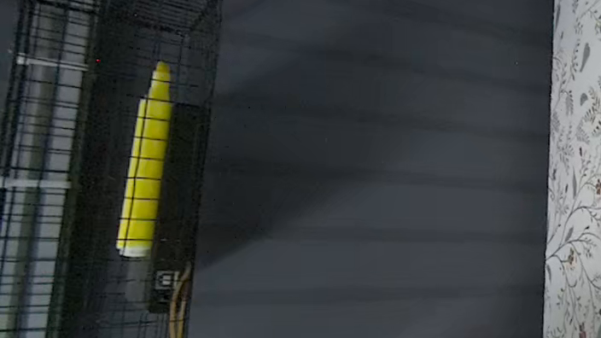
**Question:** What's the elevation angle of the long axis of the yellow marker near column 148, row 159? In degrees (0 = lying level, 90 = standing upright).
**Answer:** 3°.

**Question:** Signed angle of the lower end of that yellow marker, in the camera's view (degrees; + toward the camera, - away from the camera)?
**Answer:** 6

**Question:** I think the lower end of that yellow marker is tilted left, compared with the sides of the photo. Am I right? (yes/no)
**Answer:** Yes.

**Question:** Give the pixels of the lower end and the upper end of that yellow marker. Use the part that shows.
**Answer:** column 131, row 258 and column 164, row 62

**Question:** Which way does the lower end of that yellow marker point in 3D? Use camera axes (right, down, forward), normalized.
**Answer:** (-0.12, 0.99, -0.12)

